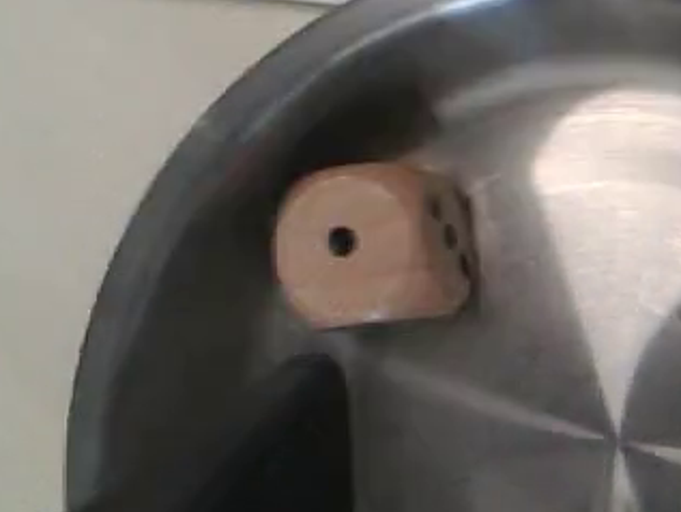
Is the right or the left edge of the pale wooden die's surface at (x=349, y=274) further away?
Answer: the left edge
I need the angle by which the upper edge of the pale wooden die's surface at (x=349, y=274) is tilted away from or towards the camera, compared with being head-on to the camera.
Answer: away from the camera by 1°
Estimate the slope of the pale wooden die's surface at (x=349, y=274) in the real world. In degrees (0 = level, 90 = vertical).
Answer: 1°
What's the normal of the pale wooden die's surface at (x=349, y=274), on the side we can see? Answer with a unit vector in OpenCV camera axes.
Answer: [-0.37, -0.04, -0.93]
